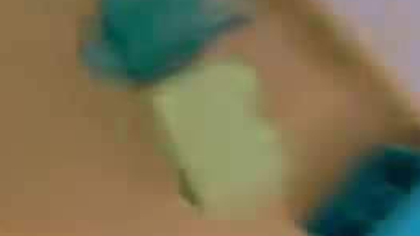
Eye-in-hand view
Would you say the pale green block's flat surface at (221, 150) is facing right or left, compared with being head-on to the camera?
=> Right.
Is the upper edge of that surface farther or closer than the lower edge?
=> Closer.
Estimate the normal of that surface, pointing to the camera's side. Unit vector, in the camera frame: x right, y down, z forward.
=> x=0.31, y=0.12, z=-0.94
